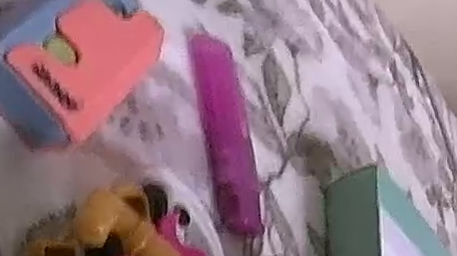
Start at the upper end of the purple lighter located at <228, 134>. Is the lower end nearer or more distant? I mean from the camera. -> Nearer
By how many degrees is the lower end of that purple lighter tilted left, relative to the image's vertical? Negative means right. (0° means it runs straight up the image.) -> -10
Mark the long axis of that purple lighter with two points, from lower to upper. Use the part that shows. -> <242, 238> and <206, 31>
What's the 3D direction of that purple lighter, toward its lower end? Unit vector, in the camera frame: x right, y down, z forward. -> x=0.13, y=0.86, z=-0.49
